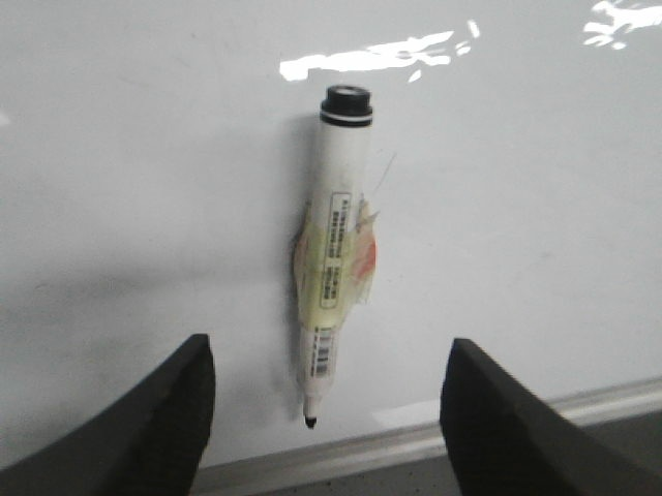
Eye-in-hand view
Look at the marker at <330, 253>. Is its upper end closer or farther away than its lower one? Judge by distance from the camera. closer
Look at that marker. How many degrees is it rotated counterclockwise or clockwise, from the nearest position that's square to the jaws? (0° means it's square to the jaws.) 3° clockwise
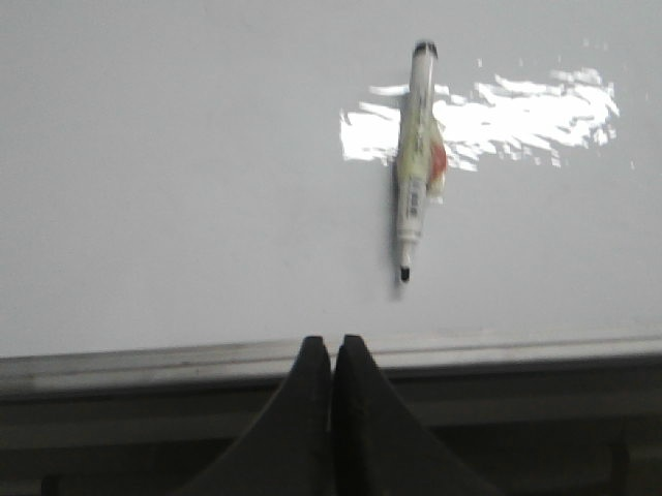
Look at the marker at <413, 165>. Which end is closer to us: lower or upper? the lower end
